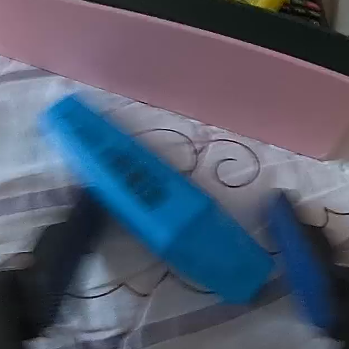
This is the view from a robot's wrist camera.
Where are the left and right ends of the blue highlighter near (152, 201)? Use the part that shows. (50, 106) and (260, 288)
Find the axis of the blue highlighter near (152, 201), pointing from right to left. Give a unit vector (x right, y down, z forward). x=-0.73, y=-0.59, z=0.34
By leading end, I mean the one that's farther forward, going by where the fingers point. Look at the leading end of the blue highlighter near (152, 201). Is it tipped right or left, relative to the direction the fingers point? Left
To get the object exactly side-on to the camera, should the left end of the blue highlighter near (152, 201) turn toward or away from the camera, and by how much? Turn it toward the camera by 23 deg
